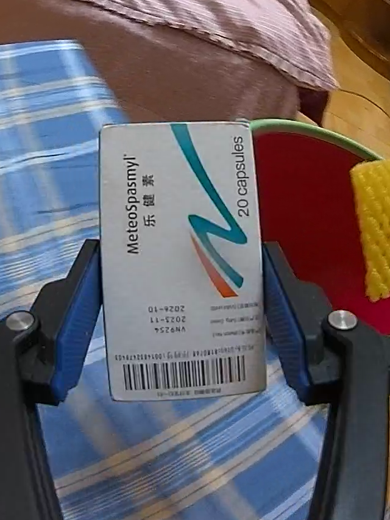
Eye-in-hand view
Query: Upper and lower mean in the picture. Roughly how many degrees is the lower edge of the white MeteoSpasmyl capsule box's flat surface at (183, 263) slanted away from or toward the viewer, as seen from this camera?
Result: away by 1°
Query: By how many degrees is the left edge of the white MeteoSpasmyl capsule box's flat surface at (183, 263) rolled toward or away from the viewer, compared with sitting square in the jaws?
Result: toward by 4°
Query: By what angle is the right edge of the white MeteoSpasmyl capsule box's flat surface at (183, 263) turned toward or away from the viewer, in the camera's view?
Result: away by 4°
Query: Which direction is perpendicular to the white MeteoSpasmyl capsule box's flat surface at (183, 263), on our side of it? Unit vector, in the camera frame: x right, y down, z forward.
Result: [0.10, 0.01, -0.99]
